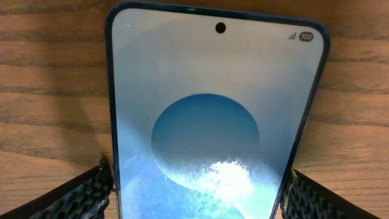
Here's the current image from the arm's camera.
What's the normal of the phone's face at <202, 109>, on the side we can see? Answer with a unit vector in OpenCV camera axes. [-0.01, 0.34, -0.94]
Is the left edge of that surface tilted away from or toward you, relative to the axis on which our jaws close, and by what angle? 0 degrees
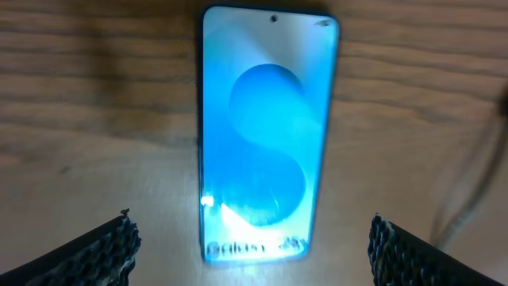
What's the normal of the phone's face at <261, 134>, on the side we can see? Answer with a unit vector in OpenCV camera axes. [0.20, 0.32, -0.93]
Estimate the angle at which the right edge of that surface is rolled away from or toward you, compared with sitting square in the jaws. away by 12 degrees
